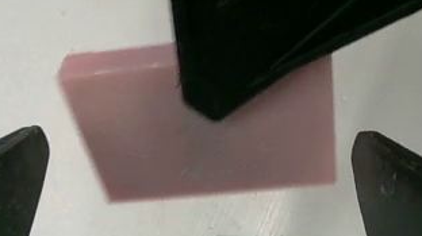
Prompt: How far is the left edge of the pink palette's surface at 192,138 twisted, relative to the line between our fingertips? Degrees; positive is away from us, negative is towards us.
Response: 4

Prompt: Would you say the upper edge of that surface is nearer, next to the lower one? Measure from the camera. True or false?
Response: True.

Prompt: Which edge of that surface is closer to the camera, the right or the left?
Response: Right.

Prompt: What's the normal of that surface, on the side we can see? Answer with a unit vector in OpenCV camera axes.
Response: x=-0.09, y=0.65, z=-0.76

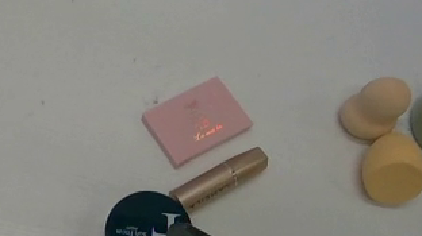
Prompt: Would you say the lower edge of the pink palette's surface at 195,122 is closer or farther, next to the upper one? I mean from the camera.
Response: Closer.

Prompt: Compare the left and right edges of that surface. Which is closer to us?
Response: Left.

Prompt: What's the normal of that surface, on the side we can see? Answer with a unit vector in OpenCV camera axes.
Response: x=0.23, y=-0.44, z=-0.87

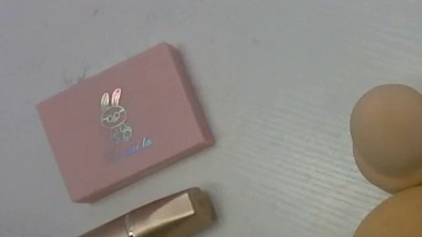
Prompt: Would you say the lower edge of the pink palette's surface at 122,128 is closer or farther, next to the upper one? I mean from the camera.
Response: Closer.

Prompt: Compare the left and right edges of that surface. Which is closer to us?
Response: Right.

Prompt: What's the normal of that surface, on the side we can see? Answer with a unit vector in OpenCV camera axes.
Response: x=-0.46, y=-0.21, z=-0.87

